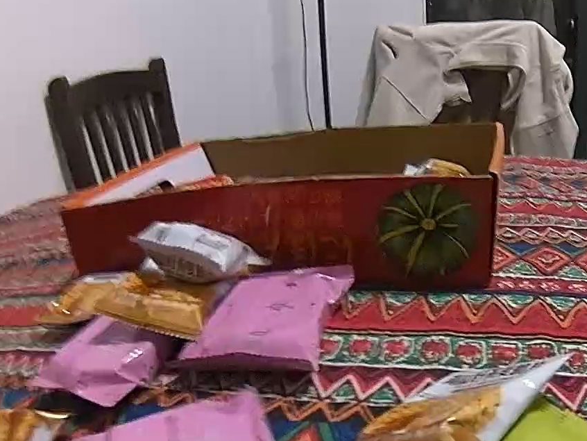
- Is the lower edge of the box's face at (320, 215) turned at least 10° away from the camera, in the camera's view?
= yes
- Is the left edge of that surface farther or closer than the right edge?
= farther
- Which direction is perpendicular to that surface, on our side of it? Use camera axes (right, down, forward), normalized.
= (-0.35, 0.35, -0.87)
